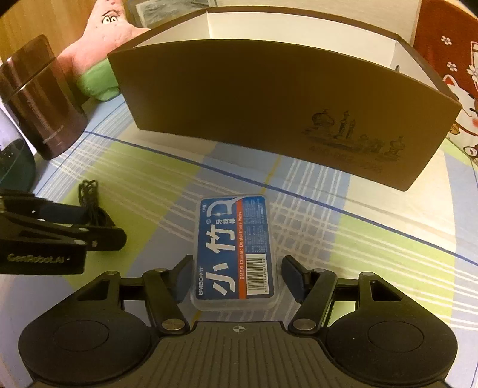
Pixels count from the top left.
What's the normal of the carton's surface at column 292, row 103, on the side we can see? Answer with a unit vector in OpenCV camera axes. [-0.35, 0.80, -0.49]
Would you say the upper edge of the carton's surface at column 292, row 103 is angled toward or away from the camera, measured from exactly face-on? Toward.
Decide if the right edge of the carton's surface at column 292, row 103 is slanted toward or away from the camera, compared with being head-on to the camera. Toward.
